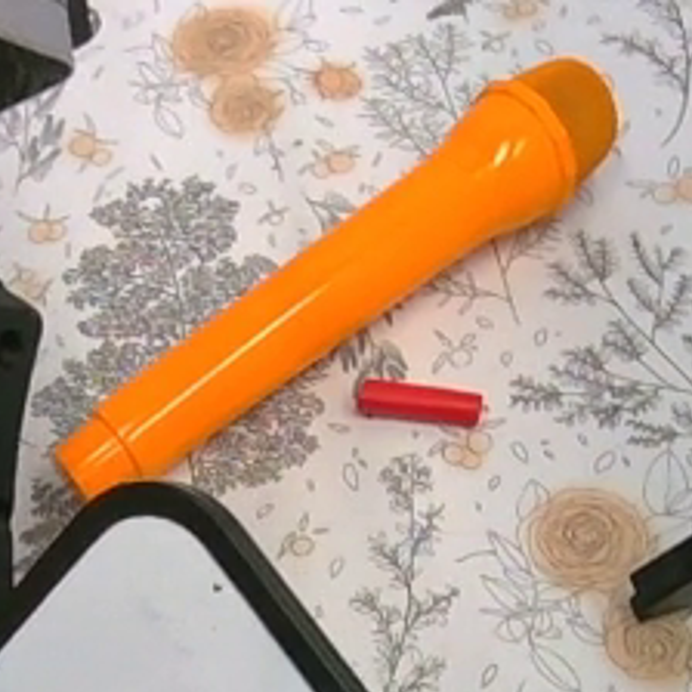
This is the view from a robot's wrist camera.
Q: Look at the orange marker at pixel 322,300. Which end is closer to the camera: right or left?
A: left
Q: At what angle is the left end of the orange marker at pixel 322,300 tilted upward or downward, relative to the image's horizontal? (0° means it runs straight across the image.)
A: 36° down
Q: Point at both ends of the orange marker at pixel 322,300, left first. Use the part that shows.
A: 73,480 and 611,92
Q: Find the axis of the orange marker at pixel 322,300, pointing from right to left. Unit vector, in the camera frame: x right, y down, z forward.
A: (-0.77, 0.53, -0.35)
